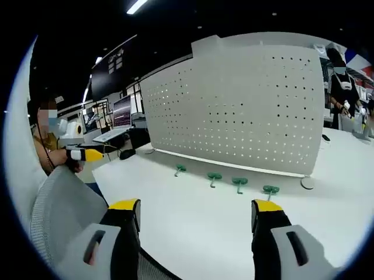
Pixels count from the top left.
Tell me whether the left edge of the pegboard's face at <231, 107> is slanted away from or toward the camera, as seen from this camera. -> Away.
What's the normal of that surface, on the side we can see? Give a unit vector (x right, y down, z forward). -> [-0.61, 0.33, -0.72]
